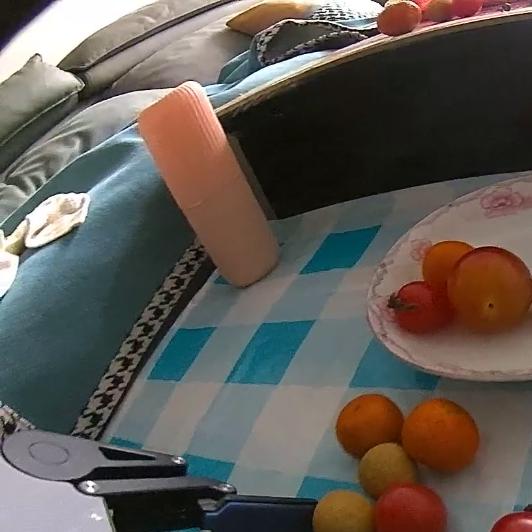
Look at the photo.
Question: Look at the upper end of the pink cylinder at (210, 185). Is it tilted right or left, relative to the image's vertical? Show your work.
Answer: Ends: upper (167, 92); lower (260, 278)
Result: Left.

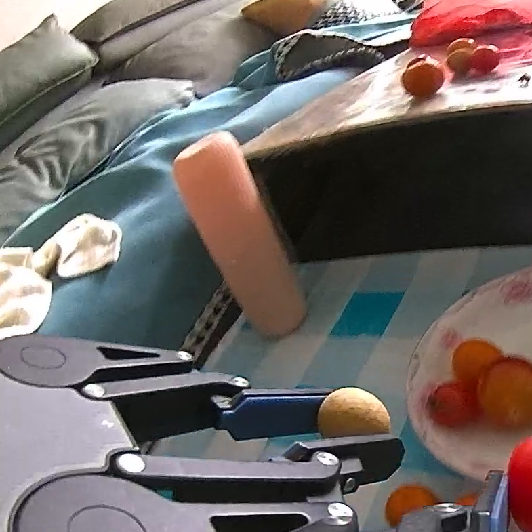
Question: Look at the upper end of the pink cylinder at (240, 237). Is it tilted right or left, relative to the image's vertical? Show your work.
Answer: Ends: upper (198, 140); lower (289, 332)
Result: Left.

